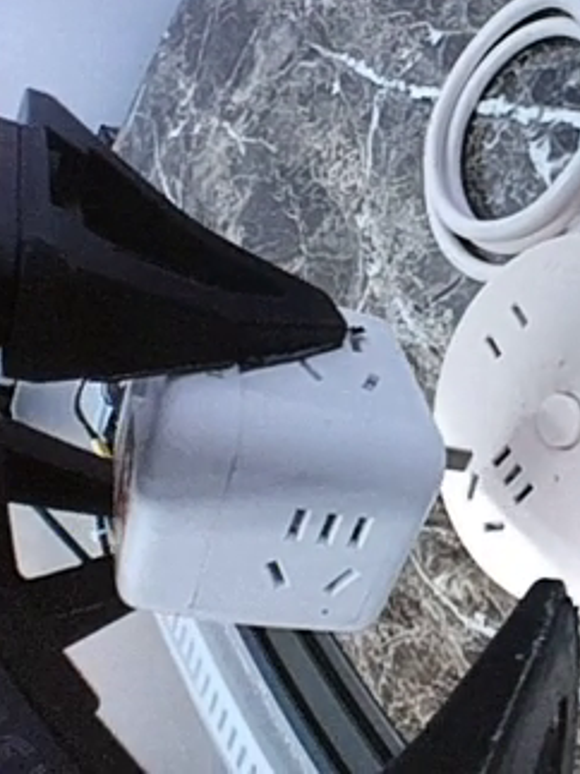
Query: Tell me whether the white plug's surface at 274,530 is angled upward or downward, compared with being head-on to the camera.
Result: Downward
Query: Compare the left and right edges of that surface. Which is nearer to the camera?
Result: The left edge
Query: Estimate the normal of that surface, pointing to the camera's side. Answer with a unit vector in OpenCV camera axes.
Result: [0.12, 0.57, -0.81]
